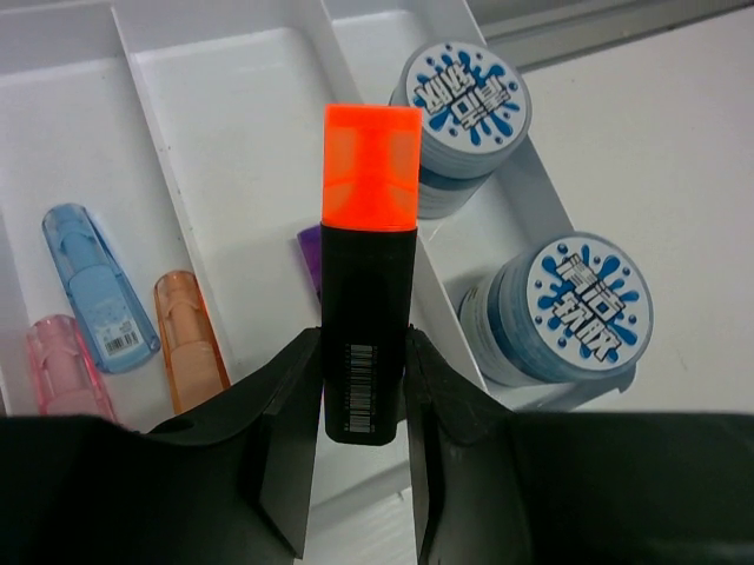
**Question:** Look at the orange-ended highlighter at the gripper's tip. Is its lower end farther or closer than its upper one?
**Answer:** Farther

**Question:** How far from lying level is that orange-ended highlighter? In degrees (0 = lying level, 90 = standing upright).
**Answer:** 35 deg

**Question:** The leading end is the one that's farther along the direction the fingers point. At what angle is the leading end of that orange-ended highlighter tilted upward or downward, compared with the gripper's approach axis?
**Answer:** 61 deg upward

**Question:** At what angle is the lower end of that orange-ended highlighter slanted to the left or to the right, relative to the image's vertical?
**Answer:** 3 deg to the left

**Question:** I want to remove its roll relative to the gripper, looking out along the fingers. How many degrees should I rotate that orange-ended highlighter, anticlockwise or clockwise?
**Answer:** Turn it 4 deg anticlockwise

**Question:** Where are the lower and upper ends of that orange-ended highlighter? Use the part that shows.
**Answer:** (x=358, y=444) and (x=375, y=106)

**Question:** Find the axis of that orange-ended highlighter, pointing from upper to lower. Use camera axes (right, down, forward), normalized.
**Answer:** x=-0.06, y=0.93, z=0.35

